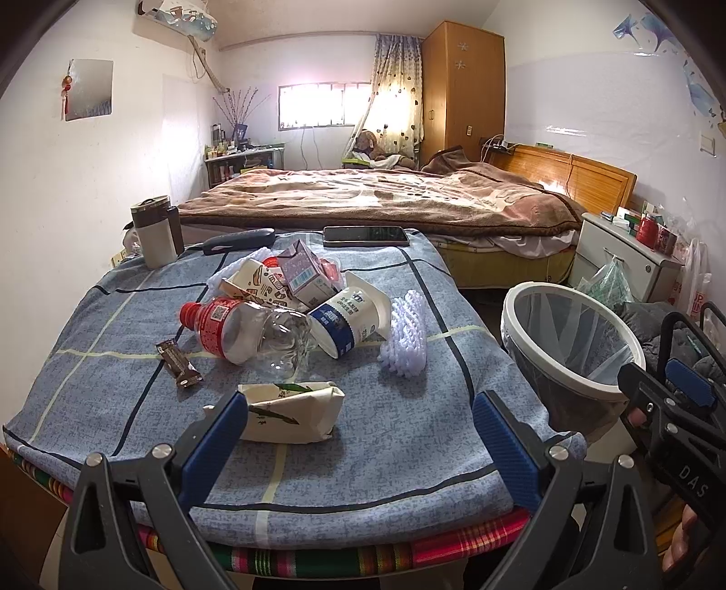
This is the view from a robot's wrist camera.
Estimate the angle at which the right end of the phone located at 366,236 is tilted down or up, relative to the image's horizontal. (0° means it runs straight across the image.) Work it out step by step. Ends: right 409,237; left 322,237
Result: 0°
